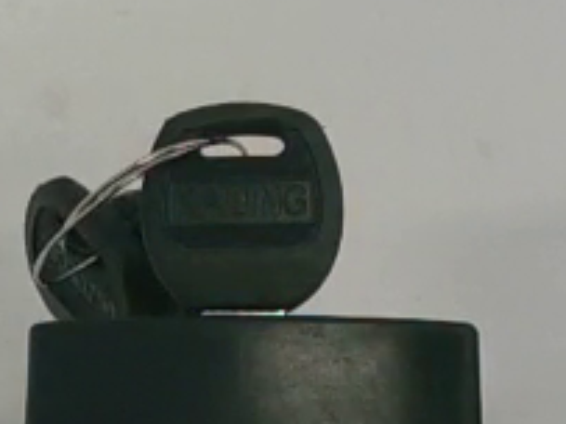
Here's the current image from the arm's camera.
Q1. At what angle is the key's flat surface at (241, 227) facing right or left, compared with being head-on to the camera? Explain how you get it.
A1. Normal (right, down, forward): (0.04, -0.18, -0.98)
Result: 0°

